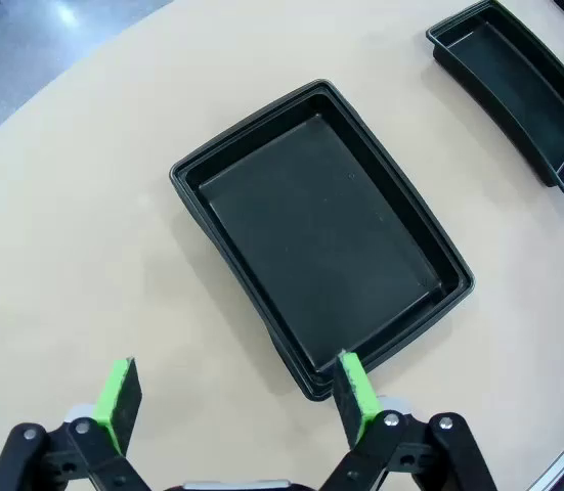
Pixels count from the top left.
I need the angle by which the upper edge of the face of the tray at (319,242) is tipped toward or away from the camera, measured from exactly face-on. away by 11°
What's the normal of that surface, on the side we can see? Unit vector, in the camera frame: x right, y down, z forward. x=0.00, y=-0.19, z=-0.98
